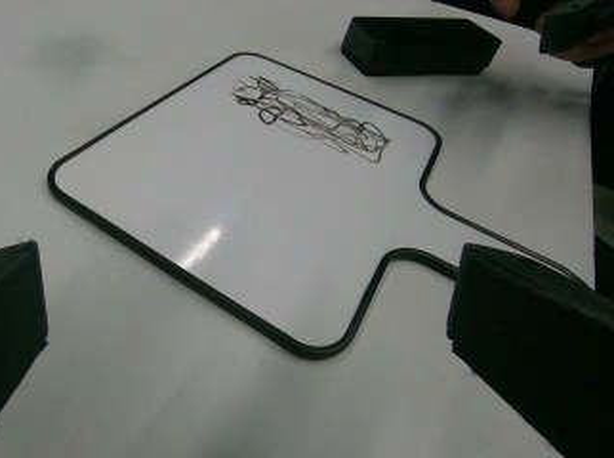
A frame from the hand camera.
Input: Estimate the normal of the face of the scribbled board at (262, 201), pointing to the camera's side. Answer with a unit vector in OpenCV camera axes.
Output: (0.28, -0.66, -0.70)
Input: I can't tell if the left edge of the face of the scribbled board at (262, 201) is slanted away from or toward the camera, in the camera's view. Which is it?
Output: Toward the camera.
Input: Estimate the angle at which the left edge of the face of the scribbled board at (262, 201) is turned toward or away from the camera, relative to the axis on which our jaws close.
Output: Toward the camera by 6 degrees.
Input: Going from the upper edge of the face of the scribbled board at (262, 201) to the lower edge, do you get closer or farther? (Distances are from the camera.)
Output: Closer.
